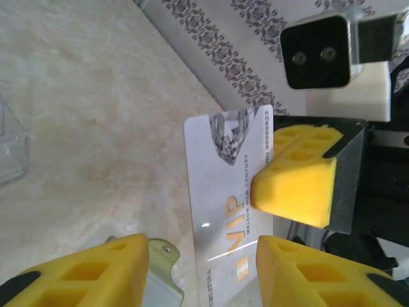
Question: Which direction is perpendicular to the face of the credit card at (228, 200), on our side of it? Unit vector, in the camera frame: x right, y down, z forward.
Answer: (0.64, 0.11, -0.76)

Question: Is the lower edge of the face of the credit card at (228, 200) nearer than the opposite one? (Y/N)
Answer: N

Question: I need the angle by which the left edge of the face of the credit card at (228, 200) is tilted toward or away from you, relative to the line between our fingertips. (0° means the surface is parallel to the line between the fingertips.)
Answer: 39 deg toward

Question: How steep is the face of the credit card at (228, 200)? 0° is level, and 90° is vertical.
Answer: 41 deg

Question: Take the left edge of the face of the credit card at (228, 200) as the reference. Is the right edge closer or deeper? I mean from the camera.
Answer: deeper

